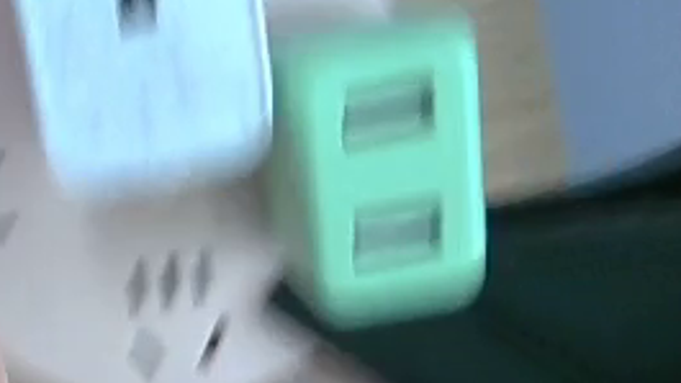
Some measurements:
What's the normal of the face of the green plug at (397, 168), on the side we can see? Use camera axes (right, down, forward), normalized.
[0.27, 0.15, -0.95]
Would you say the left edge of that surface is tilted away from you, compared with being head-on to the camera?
no
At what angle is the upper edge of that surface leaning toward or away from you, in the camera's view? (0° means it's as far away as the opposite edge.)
toward by 8 degrees
